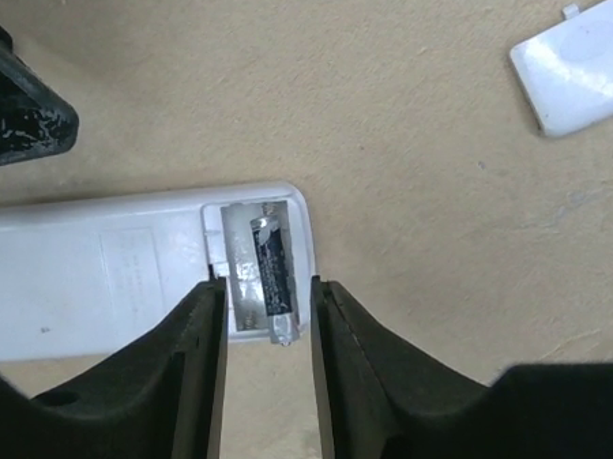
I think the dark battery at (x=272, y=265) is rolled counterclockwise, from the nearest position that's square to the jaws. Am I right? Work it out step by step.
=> Ends: upper (x=264, y=217); lower (x=281, y=315)
Axis, lower to upper (right, down, forward): (-0.17, -0.98, -0.12)
Fingers: (-0.03, -0.78, 0.62)
Result: Yes.
